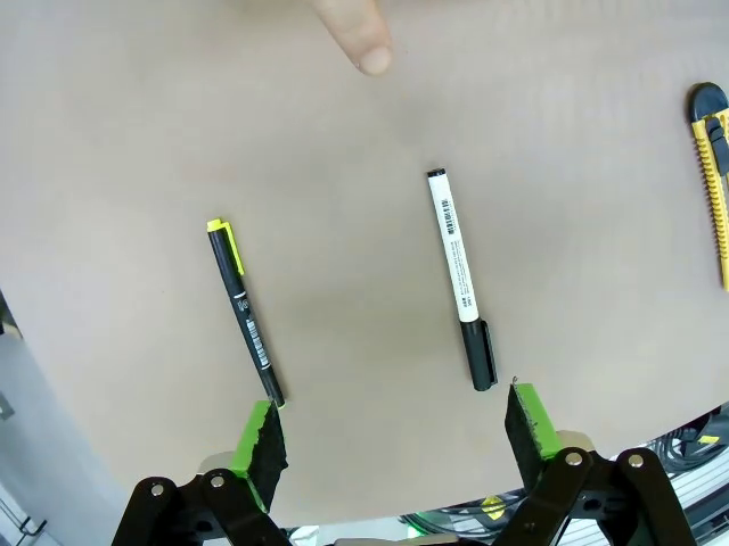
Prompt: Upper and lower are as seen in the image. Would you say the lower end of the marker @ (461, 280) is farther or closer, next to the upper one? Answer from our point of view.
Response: farther

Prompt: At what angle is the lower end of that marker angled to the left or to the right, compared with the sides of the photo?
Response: 13 deg right

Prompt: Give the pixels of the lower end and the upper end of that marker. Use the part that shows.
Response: (485, 390) and (434, 170)

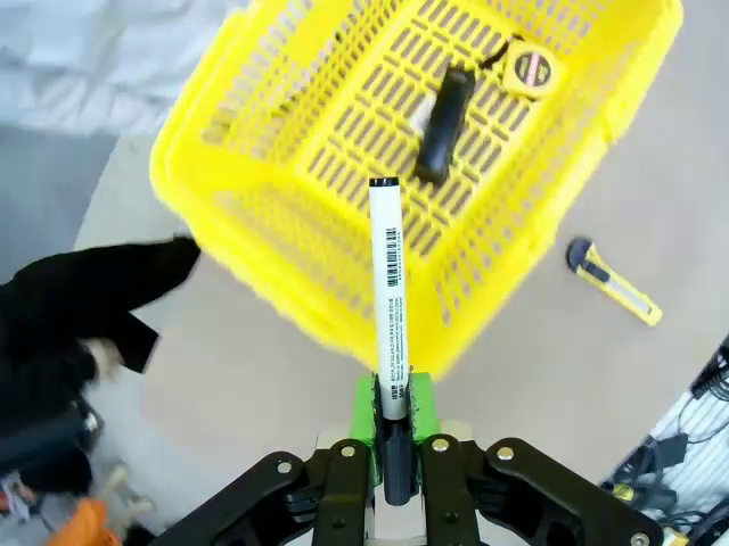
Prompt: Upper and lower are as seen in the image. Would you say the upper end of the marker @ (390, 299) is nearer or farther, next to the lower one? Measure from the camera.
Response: nearer

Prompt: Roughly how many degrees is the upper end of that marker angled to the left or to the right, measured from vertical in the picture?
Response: 2 deg left

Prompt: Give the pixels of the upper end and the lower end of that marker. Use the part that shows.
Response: (384, 177) and (395, 420)

